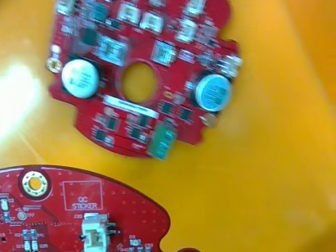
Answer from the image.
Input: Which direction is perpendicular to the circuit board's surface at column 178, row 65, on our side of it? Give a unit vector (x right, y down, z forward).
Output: (0.12, 0.18, -0.98)
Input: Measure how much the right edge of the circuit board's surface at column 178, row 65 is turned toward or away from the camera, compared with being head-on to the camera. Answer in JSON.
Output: {"direction": "away", "degrees": 8}
